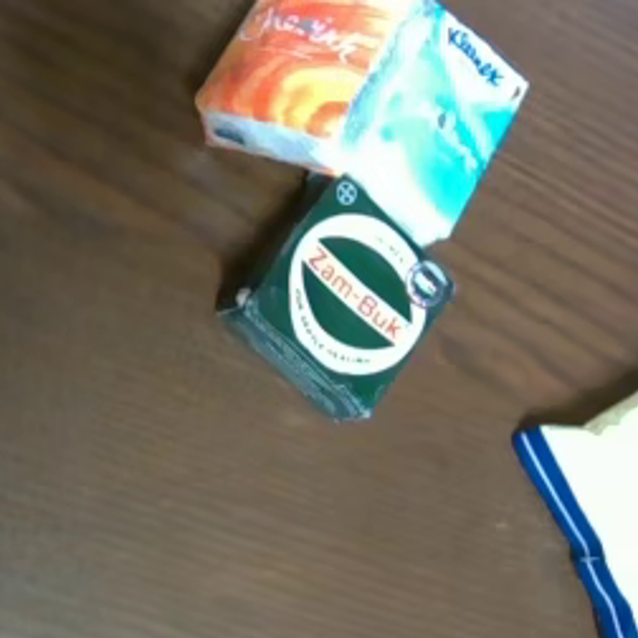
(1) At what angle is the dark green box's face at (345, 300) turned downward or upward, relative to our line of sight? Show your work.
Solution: Normal (right, down, forward): (0.48, -0.12, -0.87)
Result: Up by 9°
